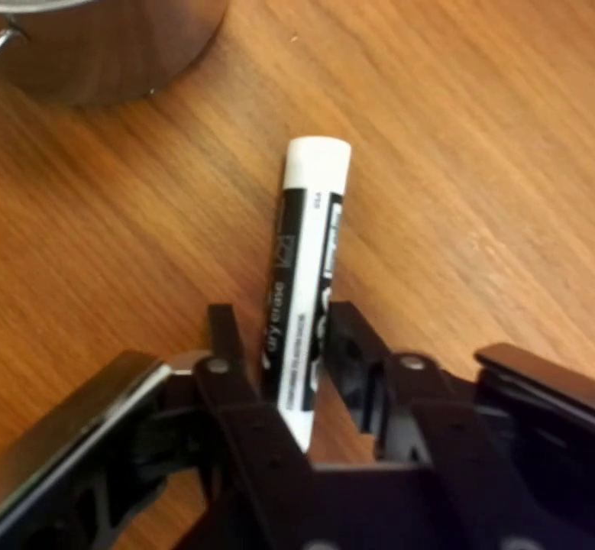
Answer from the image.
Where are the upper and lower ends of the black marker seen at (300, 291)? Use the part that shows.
(317, 136) and (284, 448)
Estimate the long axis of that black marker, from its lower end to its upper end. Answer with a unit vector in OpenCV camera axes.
[0.10, -0.99, -0.01]
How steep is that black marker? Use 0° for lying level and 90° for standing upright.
3 degrees
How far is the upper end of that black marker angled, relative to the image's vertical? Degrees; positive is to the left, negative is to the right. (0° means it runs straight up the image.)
-6
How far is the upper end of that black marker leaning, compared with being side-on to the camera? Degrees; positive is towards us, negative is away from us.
2
